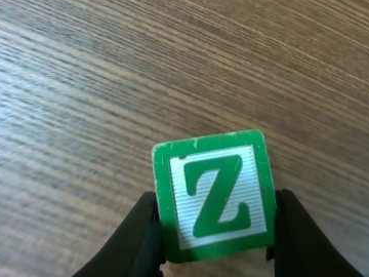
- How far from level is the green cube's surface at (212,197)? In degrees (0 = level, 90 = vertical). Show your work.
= Normal (right, down, forward): [0.03, -0.09, -1.00]
Up: [0.07, -0.06, -1.00]
Result: 3 degrees
